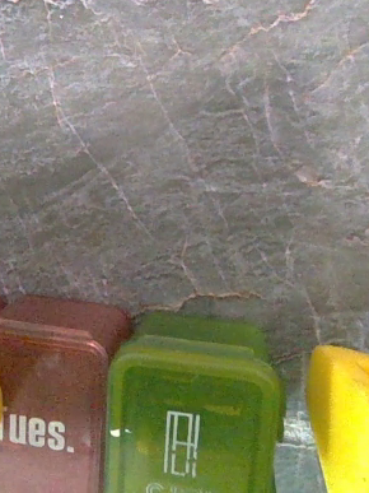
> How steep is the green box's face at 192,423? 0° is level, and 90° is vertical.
2 degrees
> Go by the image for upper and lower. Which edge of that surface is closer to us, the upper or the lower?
upper
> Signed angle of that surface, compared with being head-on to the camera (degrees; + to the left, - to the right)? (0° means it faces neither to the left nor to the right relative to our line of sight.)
5
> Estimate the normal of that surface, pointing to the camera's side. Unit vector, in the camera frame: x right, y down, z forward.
(-0.08, 0.22, -0.97)
